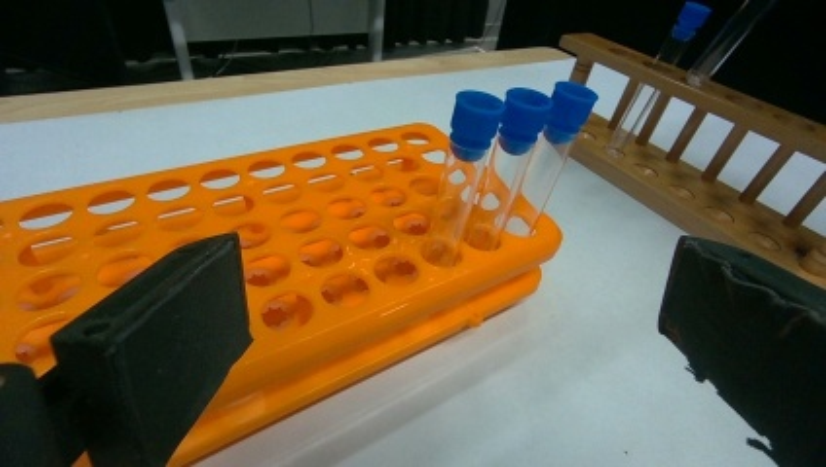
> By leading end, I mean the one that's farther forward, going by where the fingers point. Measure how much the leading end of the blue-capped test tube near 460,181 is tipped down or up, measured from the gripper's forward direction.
down by 61 deg
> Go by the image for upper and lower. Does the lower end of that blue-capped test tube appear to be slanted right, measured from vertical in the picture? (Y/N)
N
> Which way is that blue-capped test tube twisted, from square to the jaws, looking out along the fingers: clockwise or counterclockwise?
clockwise
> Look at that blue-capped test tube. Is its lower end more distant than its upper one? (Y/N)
Y
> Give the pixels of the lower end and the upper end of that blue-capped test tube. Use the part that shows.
437,265 and 484,93
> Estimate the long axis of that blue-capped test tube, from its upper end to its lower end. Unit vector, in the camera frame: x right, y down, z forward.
[-0.13, 0.68, 0.72]
